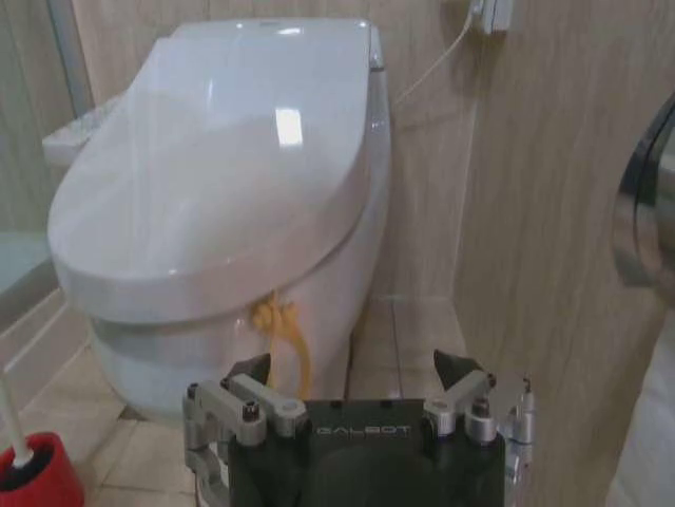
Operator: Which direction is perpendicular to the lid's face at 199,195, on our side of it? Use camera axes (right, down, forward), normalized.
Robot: x=-0.05, y=-0.79, z=-0.62
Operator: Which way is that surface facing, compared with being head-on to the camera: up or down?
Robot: up
